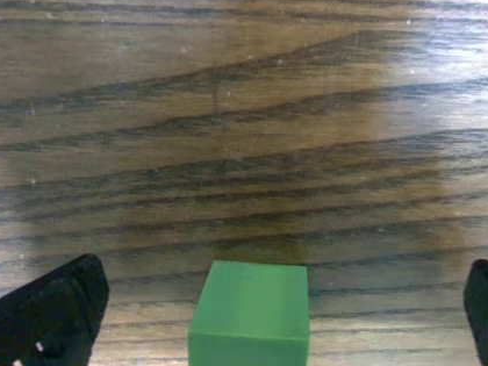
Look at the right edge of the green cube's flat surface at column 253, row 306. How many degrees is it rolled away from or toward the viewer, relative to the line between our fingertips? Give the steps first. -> Normal (right, down, forward): x=0.02, y=-0.91, z=-0.41
Line between the fingertips: x=0.99, y=0.03, z=-0.11
Result: 2 deg away from the viewer
